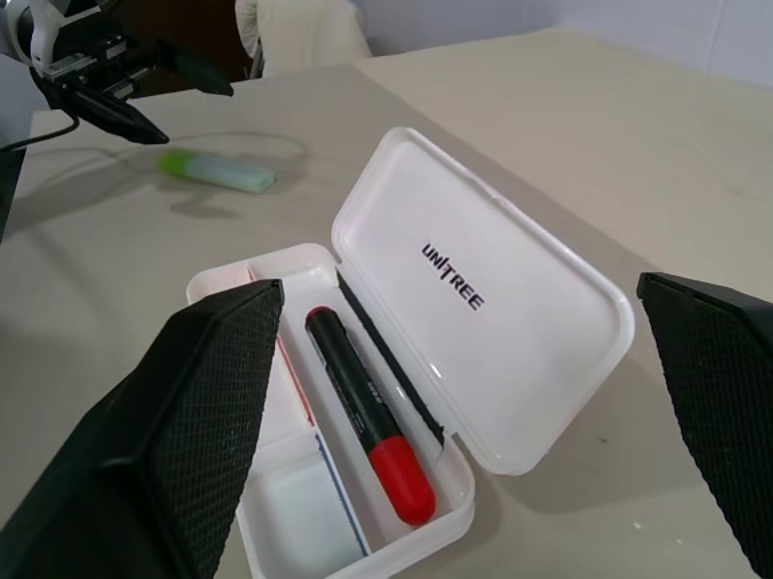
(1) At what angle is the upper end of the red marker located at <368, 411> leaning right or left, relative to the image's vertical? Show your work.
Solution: Ends: upper <314, 309>; lower <426, 522>
Result: left by 28°
